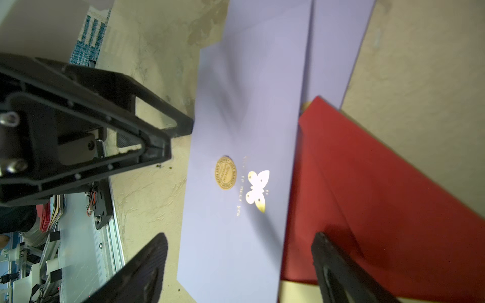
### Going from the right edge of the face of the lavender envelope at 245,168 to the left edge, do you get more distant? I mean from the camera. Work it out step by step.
Normal (right, down, forward): (-0.60, -0.04, -0.80)
Result: yes

